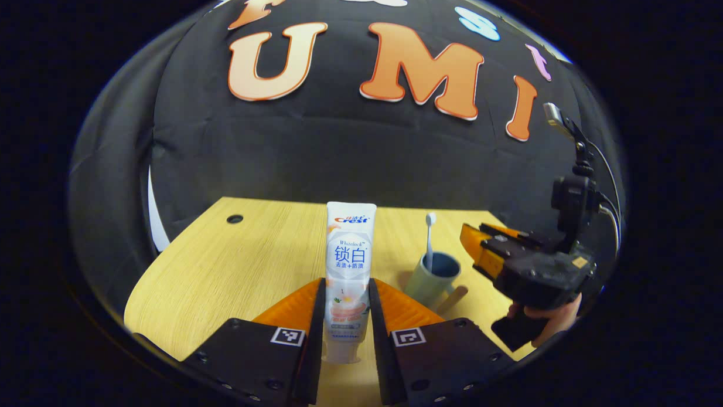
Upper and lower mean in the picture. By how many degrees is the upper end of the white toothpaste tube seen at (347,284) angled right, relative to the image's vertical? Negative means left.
3
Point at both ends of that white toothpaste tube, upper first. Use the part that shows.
(351,202) and (344,363)
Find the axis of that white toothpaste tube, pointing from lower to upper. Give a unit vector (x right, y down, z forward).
x=0.02, y=-0.97, z=0.23
